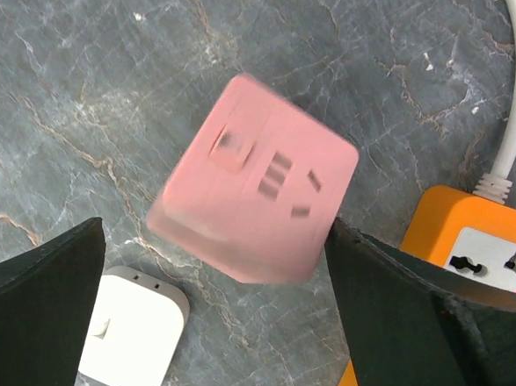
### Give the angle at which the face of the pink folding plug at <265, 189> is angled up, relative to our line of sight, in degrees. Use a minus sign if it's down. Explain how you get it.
Normal (right, down, forward): (0.30, -0.13, -0.95)
Result: 8

